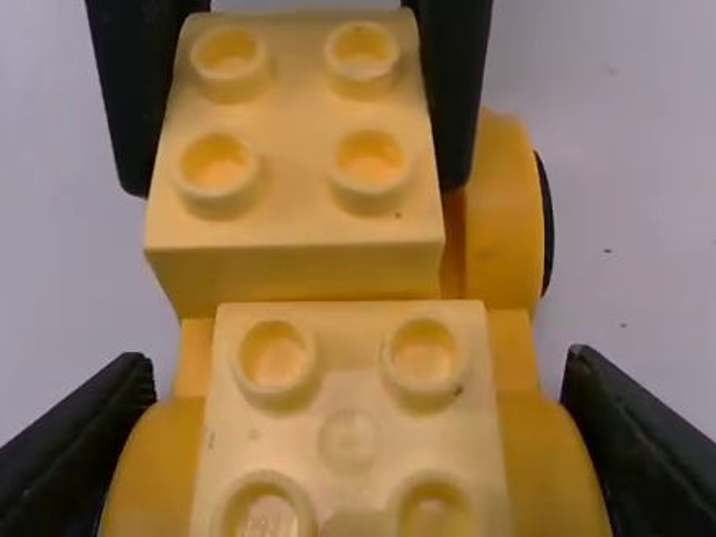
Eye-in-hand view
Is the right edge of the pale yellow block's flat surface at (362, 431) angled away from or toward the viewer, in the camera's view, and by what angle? Toward by 1 degree.
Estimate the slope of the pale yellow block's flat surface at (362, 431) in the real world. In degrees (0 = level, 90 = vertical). 2 degrees.
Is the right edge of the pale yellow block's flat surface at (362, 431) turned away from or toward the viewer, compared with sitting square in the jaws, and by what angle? Toward by 1 degree.
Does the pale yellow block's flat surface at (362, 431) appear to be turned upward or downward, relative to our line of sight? Up.
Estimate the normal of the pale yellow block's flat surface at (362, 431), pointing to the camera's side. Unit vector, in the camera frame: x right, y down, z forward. [-0.03, -0.40, -0.92]
